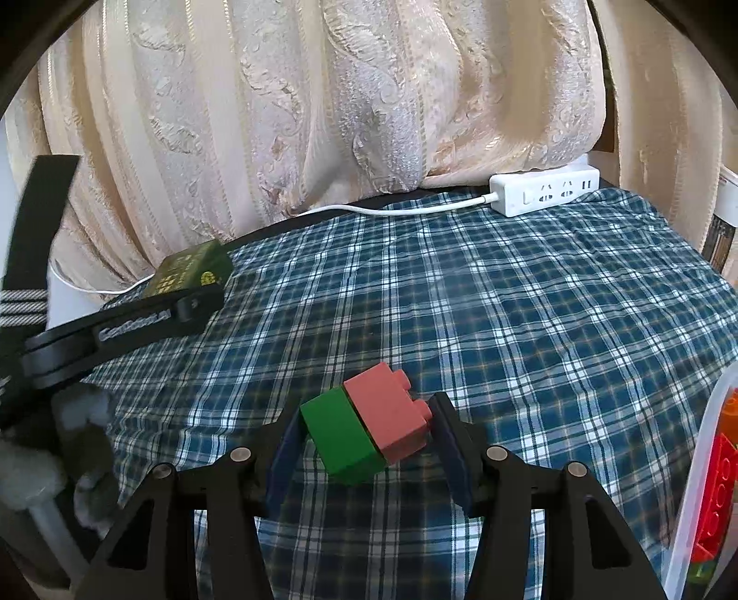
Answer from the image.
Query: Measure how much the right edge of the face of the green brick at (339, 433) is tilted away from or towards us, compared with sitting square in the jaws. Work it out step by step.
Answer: Normal (right, down, forward): [-0.16, -0.68, -0.72]
Line between the fingertips: [1.00, 0.00, 0.00]
Result: 9° towards
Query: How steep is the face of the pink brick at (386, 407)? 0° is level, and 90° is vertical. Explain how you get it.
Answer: Normal (right, down, forward): [-0.13, -0.70, -0.71]
Up: [-0.25, -0.75, -0.61]
Result: 10°
